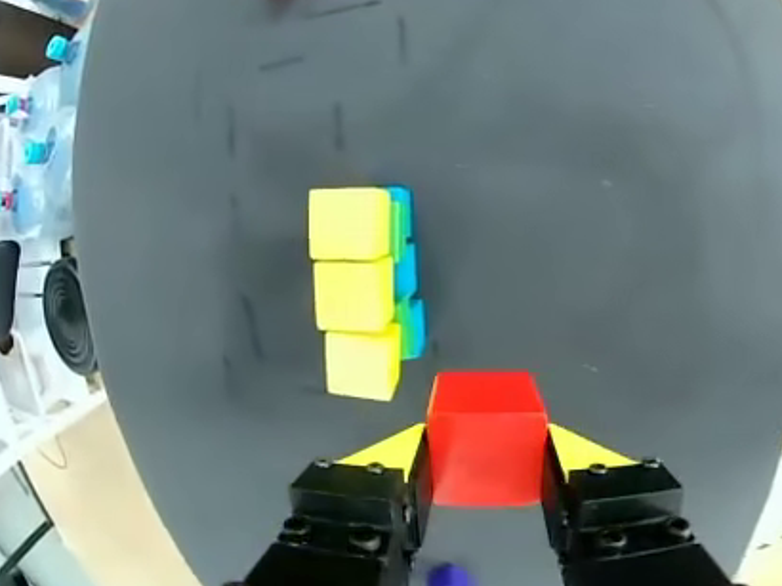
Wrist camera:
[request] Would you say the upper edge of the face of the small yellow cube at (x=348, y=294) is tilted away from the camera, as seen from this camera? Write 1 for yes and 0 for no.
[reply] 0
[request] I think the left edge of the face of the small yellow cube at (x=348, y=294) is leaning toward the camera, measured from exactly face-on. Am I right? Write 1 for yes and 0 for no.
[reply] 0
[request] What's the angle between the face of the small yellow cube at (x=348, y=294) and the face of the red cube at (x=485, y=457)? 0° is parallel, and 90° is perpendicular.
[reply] 5 degrees
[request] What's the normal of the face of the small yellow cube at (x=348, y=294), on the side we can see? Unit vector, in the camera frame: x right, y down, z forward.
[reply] (-0.15, 0.18, -0.97)
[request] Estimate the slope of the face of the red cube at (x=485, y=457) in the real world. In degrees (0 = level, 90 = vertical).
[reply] 4 degrees
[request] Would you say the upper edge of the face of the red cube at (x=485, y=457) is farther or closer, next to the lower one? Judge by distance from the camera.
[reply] closer
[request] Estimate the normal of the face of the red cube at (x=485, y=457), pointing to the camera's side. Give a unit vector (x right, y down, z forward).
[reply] (-0.23, 0.16, -0.96)
